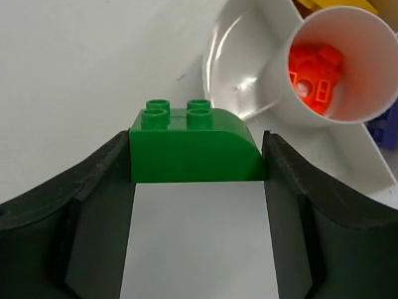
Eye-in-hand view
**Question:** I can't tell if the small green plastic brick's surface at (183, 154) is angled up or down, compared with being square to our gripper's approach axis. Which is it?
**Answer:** up

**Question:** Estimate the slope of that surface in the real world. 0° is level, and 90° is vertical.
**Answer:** 17 degrees

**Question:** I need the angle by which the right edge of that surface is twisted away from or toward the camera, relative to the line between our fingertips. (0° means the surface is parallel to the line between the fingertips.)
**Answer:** toward the camera by 4 degrees

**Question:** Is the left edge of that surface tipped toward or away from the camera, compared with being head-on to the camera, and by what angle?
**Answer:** away from the camera by 9 degrees

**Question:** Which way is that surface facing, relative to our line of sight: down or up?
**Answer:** down

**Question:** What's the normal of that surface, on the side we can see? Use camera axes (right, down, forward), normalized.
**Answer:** (-0.11, 0.33, -0.94)

